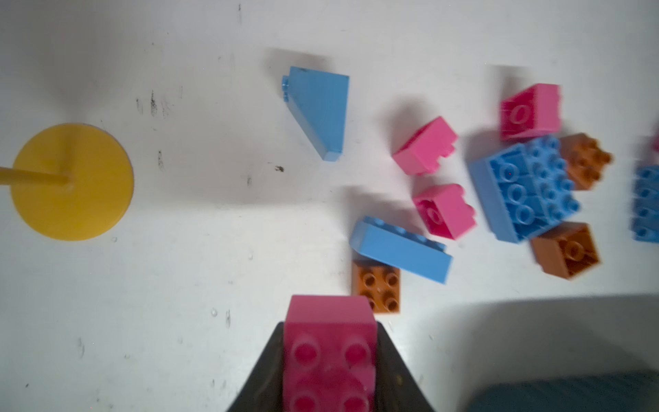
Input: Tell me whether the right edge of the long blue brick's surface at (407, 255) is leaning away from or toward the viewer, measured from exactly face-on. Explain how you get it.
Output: Normal (right, down, forward): x=0.11, y=0.04, z=-0.99
Result: away from the viewer
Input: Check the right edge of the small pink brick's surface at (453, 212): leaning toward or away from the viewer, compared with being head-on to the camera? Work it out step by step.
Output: Normal (right, down, forward): x=0.10, y=0.02, z=-0.99
Result: away from the viewer
